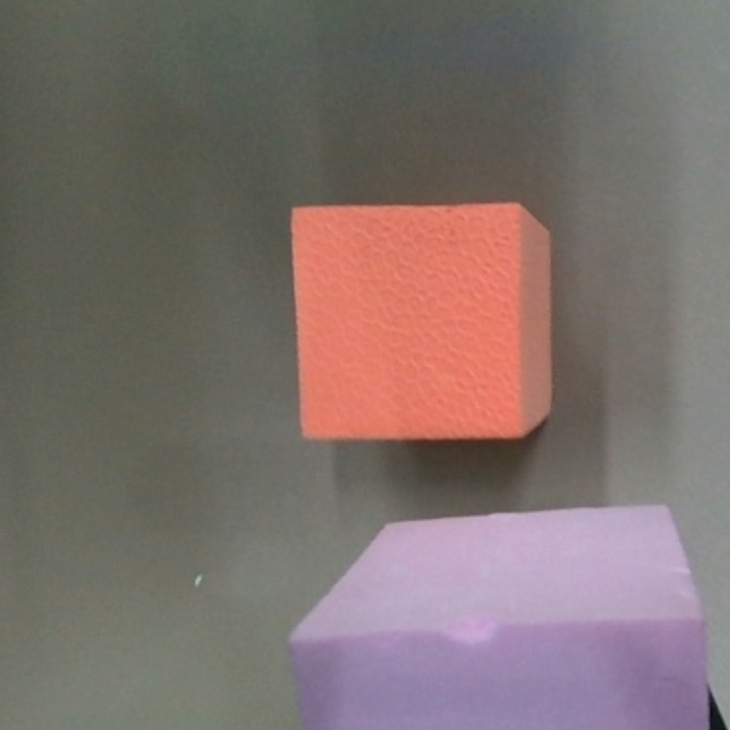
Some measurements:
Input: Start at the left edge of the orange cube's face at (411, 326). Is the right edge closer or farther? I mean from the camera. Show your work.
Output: Normal (right, down, forward): [-0.36, 0.03, -0.93]
Result: Closer.
